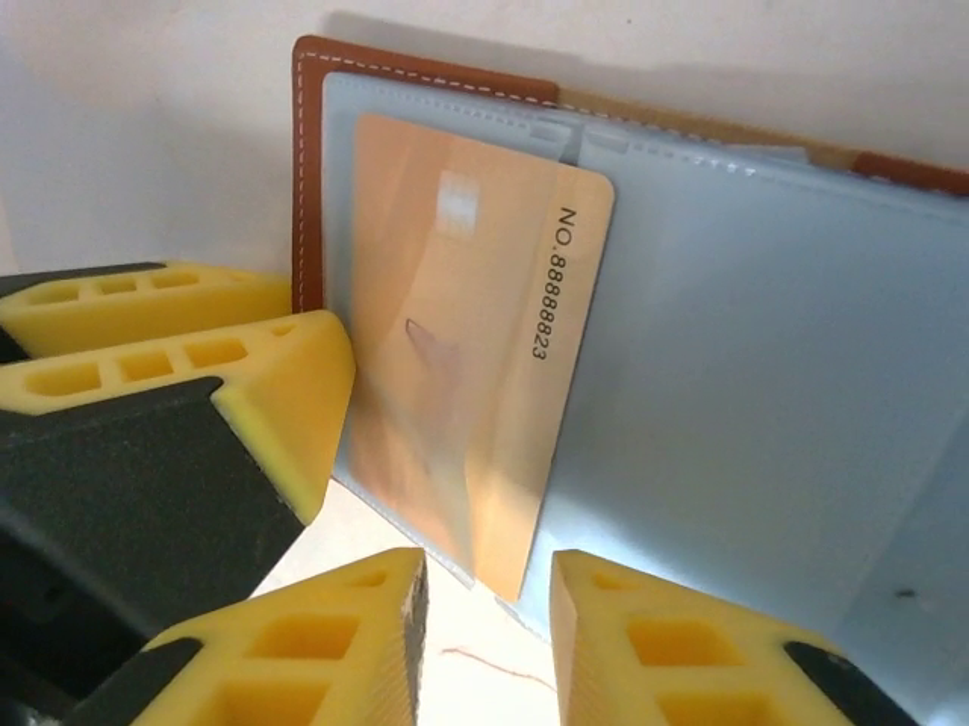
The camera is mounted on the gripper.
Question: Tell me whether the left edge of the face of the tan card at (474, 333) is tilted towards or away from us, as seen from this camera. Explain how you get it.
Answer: Normal (right, down, forward): (-0.61, 0.28, -0.74)
Result: away

